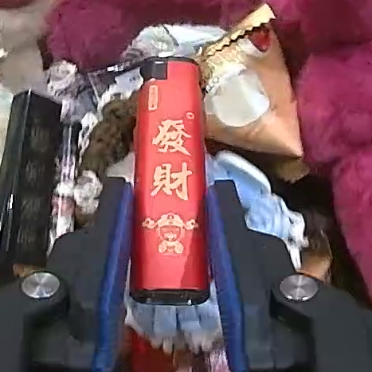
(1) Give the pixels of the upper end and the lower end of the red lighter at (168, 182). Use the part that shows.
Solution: (167, 58) and (169, 304)
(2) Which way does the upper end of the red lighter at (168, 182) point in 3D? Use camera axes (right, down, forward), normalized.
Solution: [-0.03, -0.91, 0.42]
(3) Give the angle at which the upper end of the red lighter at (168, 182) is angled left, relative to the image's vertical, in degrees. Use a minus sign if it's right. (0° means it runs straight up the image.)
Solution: 1
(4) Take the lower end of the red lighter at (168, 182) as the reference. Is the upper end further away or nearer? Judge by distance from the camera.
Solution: Further away.
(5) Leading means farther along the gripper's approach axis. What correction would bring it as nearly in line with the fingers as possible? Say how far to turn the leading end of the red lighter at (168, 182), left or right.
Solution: Turn it right by 1 degree.
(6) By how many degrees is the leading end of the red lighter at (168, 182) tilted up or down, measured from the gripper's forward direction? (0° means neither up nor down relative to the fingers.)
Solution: Up by 35 degrees.
